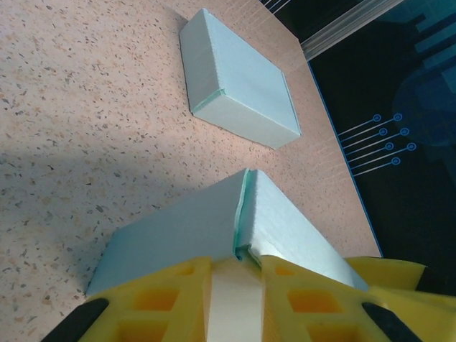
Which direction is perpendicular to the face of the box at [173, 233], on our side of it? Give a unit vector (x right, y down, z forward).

[-0.65, -0.61, -0.46]

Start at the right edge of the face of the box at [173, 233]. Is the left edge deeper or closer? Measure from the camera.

Deeper.

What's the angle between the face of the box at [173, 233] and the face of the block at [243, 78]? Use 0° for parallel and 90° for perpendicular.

90 degrees.

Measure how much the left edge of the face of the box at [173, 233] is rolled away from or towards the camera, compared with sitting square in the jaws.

Away by 39 degrees.

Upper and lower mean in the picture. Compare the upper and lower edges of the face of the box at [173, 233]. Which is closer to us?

Lower.

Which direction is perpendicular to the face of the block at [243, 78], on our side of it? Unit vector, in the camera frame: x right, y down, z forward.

[0.73, -0.35, -0.58]

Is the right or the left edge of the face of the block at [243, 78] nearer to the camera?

Left.

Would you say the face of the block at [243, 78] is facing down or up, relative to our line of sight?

Up.

